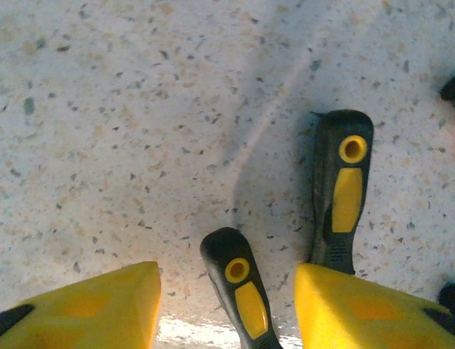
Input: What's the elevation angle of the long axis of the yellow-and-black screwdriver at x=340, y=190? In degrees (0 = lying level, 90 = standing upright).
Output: 5 degrees
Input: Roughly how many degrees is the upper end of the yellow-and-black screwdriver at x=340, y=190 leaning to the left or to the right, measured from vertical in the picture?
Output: To the right by 6 degrees
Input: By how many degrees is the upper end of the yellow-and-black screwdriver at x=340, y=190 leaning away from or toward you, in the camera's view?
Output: Toward me by 18 degrees
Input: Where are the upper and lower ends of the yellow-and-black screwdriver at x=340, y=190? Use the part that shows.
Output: x=348, y=110 and x=332, y=270
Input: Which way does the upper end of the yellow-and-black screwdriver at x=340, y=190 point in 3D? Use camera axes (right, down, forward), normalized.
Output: [-0.01, -0.97, -0.26]
